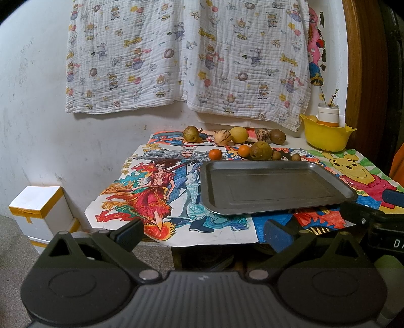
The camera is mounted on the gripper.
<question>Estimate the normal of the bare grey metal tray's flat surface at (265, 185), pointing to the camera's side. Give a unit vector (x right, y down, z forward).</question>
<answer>x=-0.01, y=-0.92, z=-0.39</answer>
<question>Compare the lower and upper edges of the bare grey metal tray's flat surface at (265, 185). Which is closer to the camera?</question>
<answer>Lower</answer>
